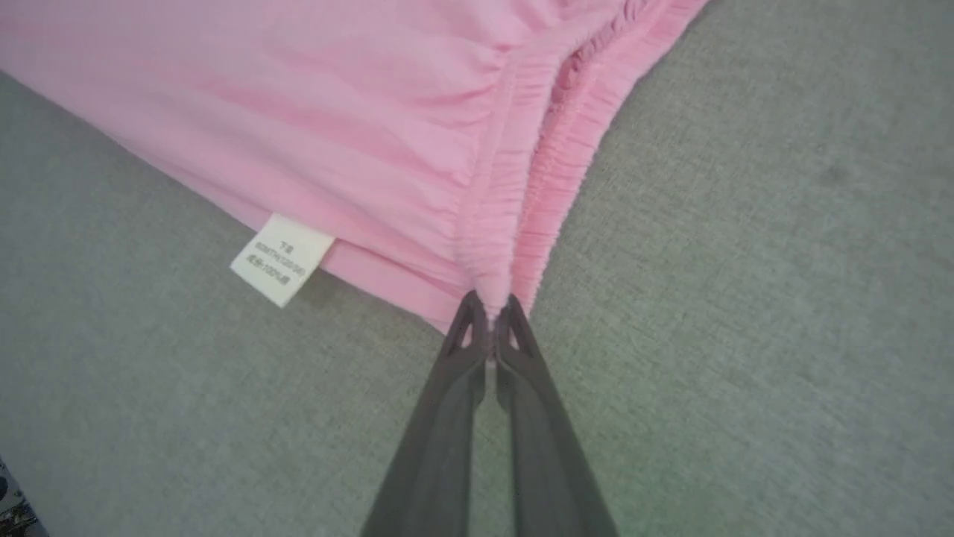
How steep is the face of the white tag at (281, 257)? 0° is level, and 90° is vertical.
6°

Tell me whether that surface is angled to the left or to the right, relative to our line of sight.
To the left

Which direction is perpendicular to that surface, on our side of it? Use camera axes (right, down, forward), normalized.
[-0.08, -0.36, -0.93]

